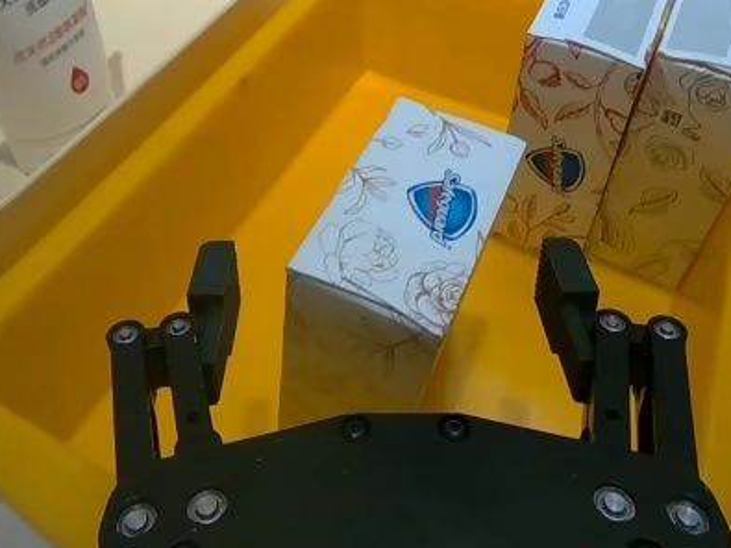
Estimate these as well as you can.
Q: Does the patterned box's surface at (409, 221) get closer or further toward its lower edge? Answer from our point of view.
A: closer
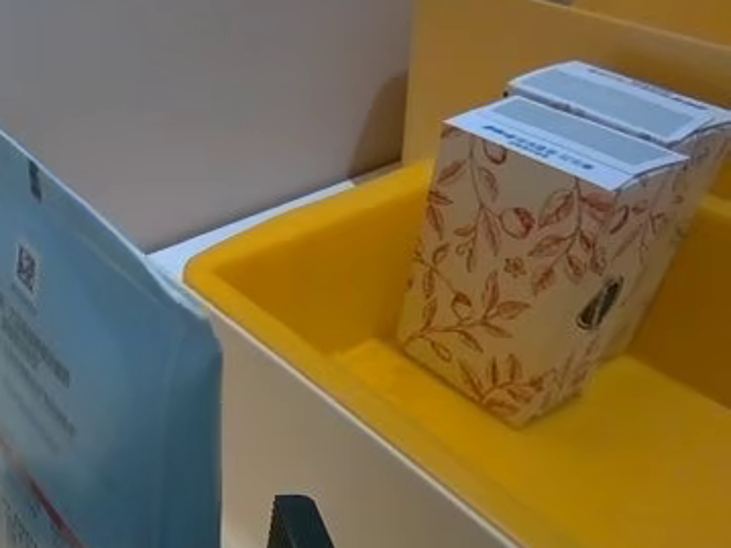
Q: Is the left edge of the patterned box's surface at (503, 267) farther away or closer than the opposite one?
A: farther away
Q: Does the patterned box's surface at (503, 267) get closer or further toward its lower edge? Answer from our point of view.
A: further
